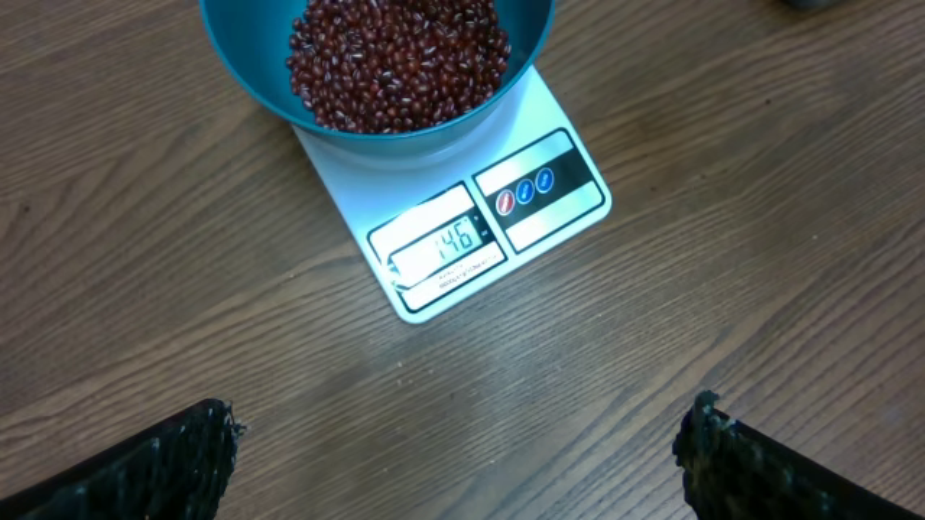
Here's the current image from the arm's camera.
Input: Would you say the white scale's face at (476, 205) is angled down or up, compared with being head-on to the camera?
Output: Up.
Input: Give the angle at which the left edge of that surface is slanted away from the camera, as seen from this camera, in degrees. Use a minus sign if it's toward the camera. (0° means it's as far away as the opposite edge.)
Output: -6
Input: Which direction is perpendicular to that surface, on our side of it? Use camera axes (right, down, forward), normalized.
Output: x=0.08, y=-0.08, z=-0.99
